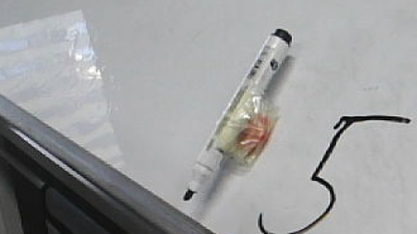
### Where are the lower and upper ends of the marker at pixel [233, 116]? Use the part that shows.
[184, 199] and [284, 30]

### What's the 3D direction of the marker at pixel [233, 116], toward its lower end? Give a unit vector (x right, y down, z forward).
(-0.51, 0.84, -0.18)

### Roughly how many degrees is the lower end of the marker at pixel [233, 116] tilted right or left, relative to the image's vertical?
Left by 31 degrees

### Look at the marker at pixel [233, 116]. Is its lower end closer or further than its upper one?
Closer

